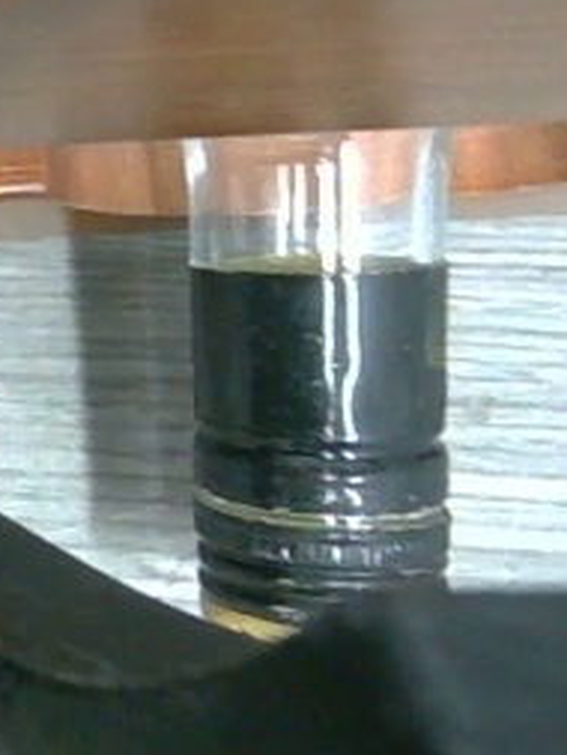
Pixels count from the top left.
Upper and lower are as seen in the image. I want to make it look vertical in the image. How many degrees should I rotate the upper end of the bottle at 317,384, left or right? turn it 2° left
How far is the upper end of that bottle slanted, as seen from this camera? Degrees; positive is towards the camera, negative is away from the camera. 6
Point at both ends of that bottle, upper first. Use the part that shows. 323,132 and 310,643
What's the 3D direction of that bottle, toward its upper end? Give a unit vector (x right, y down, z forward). x=0.04, y=-0.99, z=-0.11
